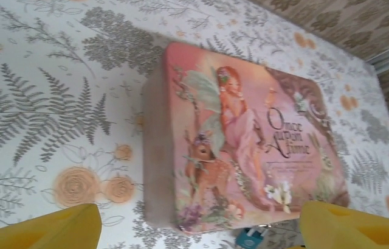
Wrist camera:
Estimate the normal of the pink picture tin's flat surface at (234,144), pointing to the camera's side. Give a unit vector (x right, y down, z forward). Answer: (0.49, -0.31, -0.82)
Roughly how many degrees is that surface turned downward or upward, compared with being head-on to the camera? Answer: 18 degrees up
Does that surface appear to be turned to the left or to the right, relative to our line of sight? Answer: right
